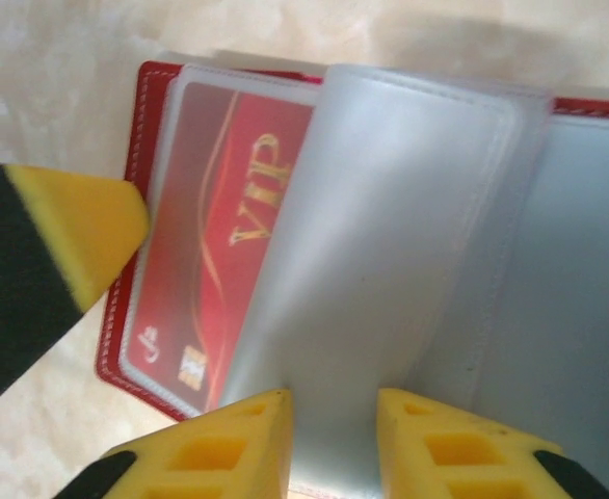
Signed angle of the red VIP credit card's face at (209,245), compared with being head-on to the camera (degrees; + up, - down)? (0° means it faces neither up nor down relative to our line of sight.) 0
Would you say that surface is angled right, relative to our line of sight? No
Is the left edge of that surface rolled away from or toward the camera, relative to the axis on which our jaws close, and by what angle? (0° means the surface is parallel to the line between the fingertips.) 27° away from the camera
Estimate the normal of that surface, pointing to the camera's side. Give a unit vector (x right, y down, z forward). x=-0.50, y=0.01, z=-0.86
